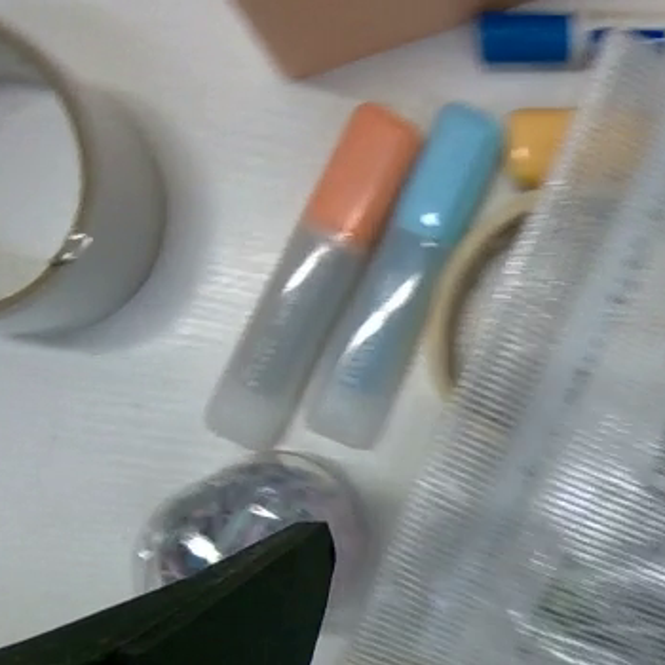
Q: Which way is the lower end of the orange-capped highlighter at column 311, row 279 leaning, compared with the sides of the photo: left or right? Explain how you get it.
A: Ends: lower column 233, row 441; upper column 393, row 112
Result: Left
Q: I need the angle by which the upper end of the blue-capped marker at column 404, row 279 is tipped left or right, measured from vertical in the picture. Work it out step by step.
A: Ends: upper column 479, row 110; lower column 334, row 439
Result: Right by 24°
